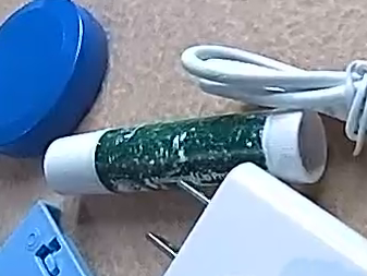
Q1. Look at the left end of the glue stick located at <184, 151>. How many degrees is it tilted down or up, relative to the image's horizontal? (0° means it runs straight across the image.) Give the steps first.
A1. Ends: left <44, 171>; right <324, 137>
Result: 7° down

